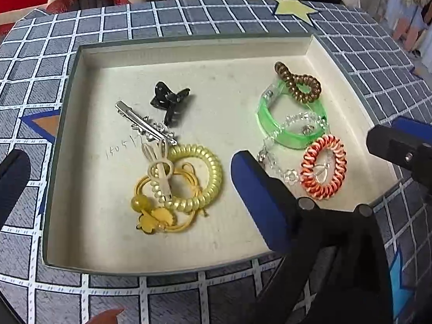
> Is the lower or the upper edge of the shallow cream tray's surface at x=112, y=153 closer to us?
The lower edge
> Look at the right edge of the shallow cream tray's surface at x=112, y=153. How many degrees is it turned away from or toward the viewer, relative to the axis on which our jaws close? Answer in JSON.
{"direction": "toward", "degrees": 6}
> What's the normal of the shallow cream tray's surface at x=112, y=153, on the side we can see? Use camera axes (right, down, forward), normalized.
[0.20, -0.44, -0.88]
